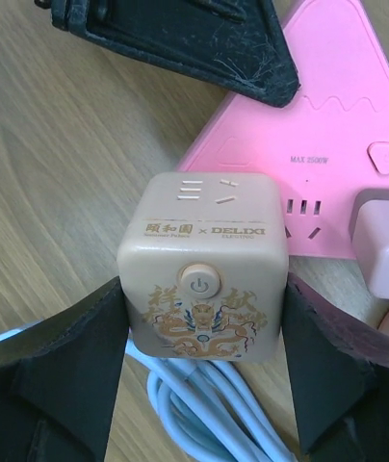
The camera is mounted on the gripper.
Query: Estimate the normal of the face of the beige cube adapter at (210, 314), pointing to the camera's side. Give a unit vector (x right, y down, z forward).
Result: (-0.13, 0.50, -0.86)
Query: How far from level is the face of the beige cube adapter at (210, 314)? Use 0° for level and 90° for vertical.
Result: 29 deg
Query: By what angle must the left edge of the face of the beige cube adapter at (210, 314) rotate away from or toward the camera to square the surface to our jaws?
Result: turn it toward the camera by 4 deg
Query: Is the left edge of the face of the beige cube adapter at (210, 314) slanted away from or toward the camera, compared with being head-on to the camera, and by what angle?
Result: away from the camera by 7 deg
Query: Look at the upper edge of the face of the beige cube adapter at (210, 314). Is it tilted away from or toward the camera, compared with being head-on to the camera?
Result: toward the camera
